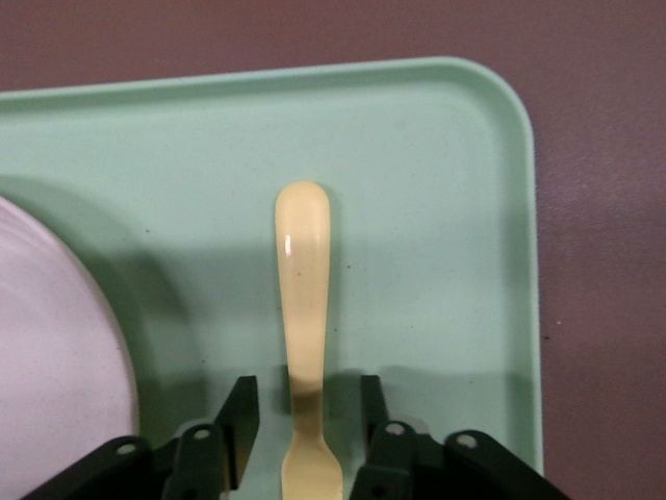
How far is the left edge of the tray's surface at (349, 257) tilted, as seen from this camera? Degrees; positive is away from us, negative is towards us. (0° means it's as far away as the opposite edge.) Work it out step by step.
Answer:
Normal (right, down, forward): x=-0.08, y=0.02, z=-1.00
Result: 2
